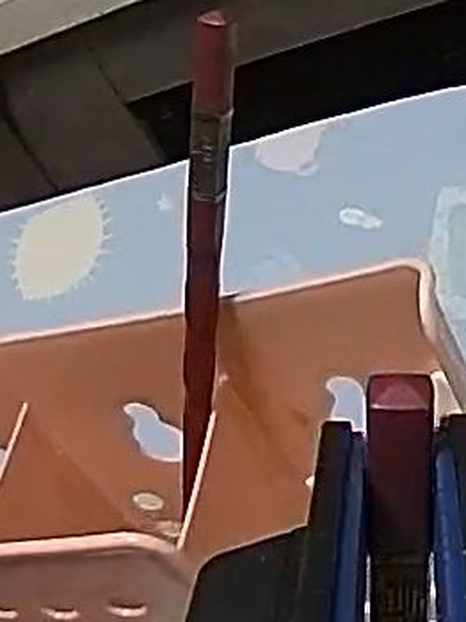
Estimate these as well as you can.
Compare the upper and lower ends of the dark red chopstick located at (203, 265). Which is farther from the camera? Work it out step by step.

Ends: lower (194, 518); upper (220, 11)
Axis, upper to lower (right, down, forward): x=-0.06, y=0.85, z=0.53
Result: lower

